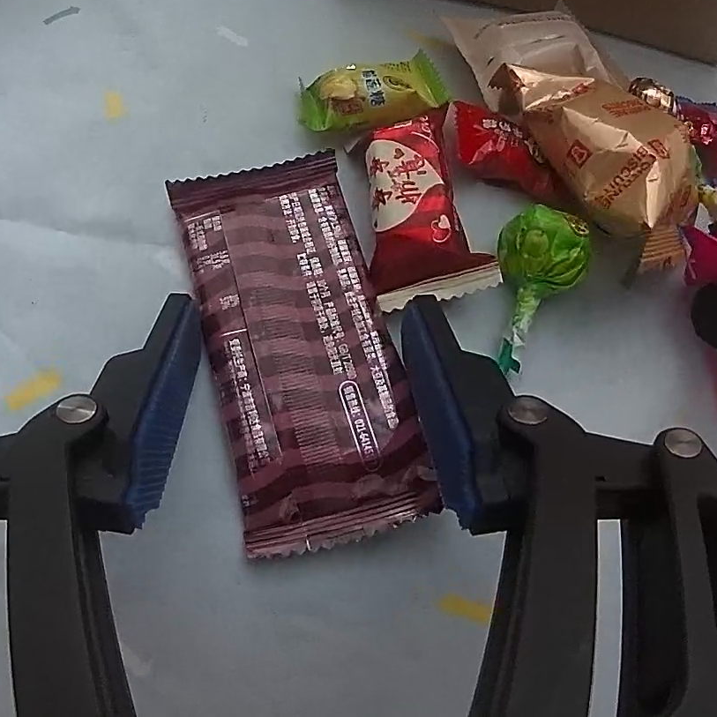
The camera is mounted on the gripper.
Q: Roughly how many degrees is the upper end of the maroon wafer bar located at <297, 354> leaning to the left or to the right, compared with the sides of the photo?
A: 15 degrees left
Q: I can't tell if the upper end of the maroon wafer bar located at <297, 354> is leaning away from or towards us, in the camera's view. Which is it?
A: Away
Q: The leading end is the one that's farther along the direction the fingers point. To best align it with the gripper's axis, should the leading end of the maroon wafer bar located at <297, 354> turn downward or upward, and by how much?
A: Turn it 42 degrees down
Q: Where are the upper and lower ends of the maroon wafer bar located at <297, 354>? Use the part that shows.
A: <250, 161> and <349, 542>
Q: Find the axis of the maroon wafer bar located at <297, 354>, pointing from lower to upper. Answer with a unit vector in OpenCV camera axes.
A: [-0.28, -0.94, 0.18]
